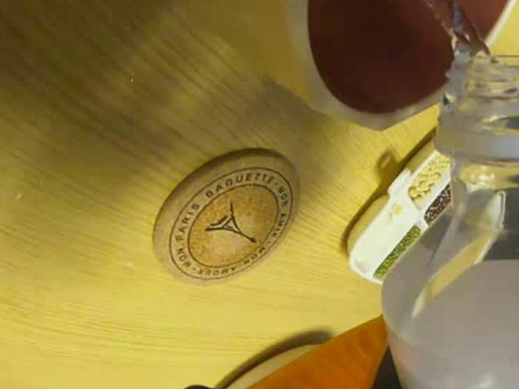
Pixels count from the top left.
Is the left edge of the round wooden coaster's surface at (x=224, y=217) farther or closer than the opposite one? Closer.
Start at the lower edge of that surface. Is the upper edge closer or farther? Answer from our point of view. Closer.
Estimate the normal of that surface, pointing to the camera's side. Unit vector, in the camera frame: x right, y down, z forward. x=0.61, y=0.47, z=-0.64
